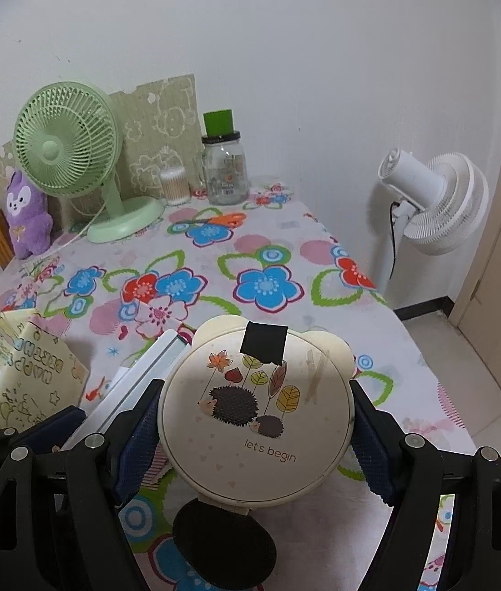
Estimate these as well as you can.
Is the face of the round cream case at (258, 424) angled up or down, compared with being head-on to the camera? up
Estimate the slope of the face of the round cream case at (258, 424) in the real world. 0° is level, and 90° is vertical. 6 degrees
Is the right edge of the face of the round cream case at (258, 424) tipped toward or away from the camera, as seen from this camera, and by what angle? 4 degrees toward the camera
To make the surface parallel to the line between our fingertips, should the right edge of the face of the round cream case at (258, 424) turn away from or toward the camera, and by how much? turn it 5 degrees away from the camera
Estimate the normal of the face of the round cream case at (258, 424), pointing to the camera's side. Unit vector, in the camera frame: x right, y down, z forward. [-0.09, -0.68, -0.73]
